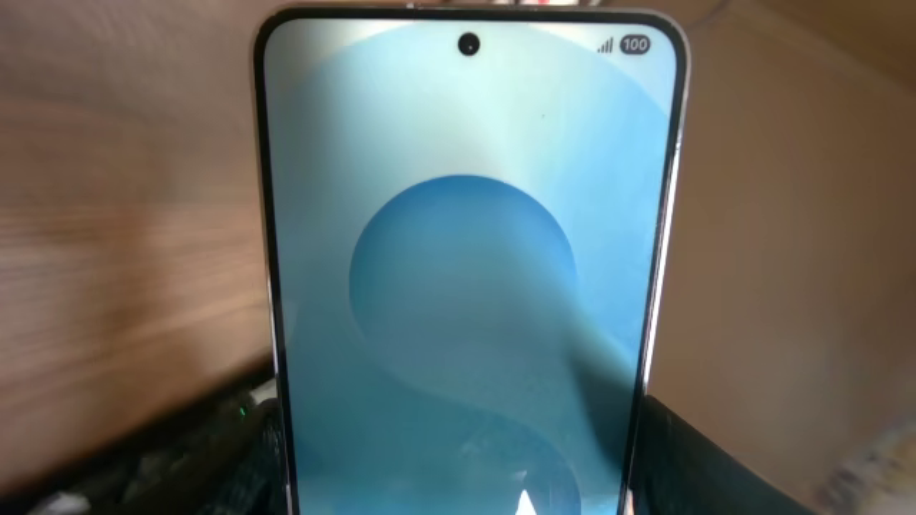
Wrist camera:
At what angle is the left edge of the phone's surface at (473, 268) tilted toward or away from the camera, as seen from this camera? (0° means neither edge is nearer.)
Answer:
3 degrees toward
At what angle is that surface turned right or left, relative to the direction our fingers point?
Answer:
1 degree right
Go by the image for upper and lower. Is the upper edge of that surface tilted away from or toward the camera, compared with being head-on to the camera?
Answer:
toward
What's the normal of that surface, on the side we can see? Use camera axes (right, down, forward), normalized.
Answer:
x=0.02, y=0.20, z=-0.98
